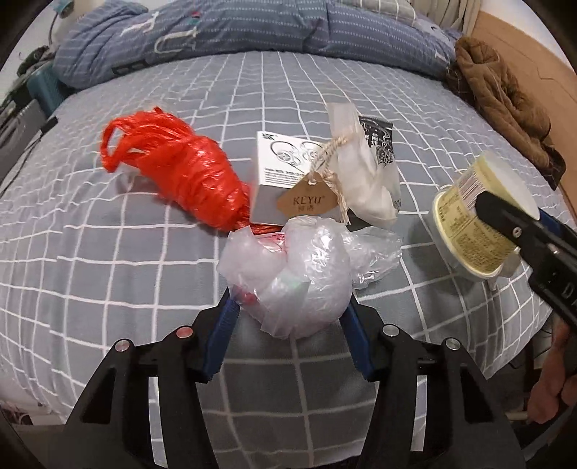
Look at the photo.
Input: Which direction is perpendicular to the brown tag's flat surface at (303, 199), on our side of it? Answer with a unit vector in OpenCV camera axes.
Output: x=0.13, y=0.69, z=-0.71
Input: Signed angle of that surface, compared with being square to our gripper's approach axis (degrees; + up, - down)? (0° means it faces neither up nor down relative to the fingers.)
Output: -29
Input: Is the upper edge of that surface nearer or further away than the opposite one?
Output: nearer
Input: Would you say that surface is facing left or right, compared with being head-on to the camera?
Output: right
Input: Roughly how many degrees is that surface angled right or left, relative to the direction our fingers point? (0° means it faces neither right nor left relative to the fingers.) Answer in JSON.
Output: {"direction": "right", "degrees": 8}
